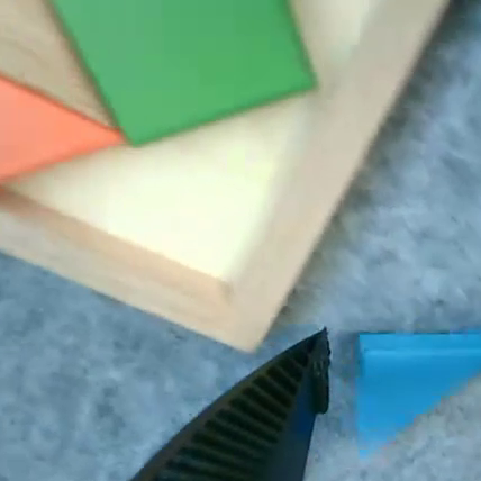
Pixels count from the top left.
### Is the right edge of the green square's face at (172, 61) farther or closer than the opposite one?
closer

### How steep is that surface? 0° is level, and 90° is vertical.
1 degree

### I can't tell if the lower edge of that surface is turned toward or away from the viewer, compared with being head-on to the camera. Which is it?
away from the viewer

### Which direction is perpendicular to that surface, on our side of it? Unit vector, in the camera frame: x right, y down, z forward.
x=-0.18, y=0.43, z=-0.88

